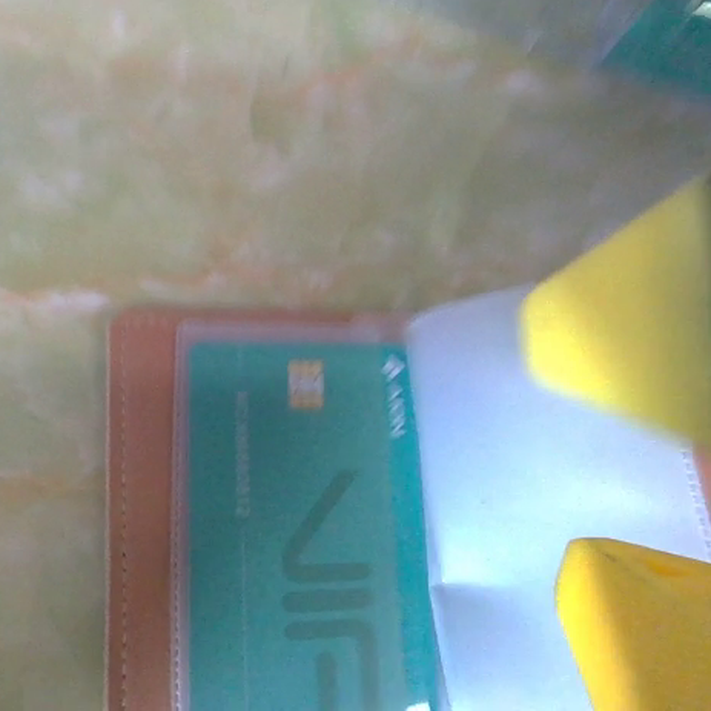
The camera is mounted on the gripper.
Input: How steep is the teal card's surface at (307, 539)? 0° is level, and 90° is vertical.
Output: 1 degree
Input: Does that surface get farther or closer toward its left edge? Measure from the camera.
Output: closer
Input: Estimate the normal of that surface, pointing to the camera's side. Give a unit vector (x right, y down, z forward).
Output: [0.31, -0.25, -0.92]
